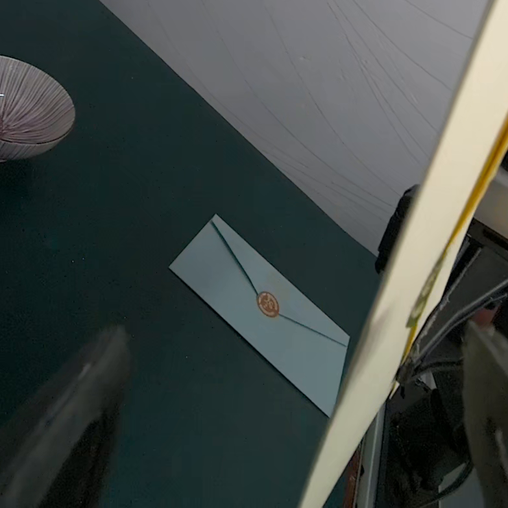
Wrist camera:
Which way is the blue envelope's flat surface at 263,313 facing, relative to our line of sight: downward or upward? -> upward
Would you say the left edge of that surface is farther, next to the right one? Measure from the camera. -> no
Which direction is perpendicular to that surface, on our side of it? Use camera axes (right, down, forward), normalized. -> x=0.55, y=-0.57, z=-0.61
